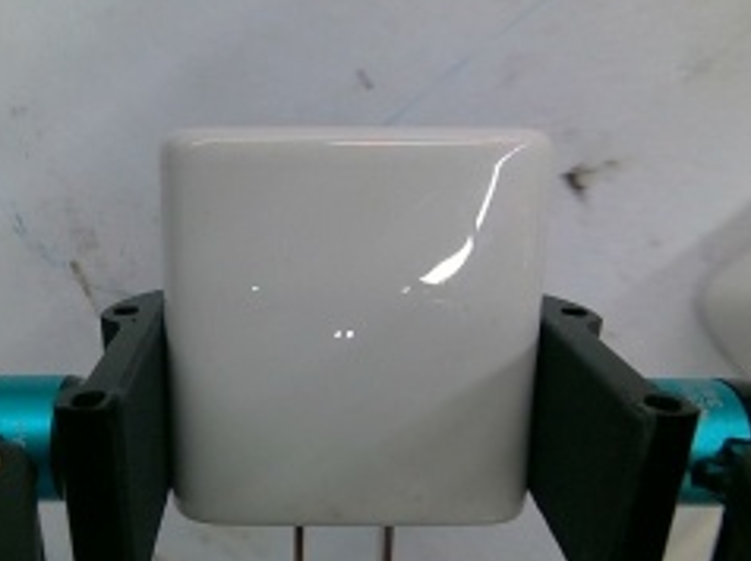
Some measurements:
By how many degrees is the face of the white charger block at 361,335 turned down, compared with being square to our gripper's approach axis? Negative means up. -6
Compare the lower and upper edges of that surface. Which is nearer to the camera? The upper edge.
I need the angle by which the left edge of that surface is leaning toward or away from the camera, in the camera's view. 7° toward the camera.
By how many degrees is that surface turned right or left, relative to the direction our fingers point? 0°.
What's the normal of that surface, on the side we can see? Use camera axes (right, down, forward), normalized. x=0.14, y=0.12, z=-0.98
